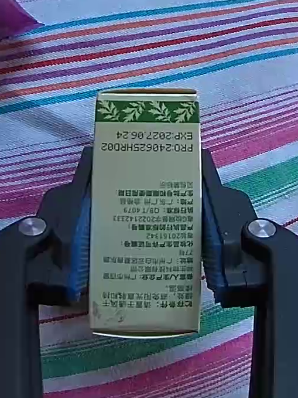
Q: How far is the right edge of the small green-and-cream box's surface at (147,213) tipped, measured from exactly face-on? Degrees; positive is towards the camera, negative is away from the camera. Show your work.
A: Normal (right, down, forward): x=0.02, y=-0.09, z=-1.00
Result: -1
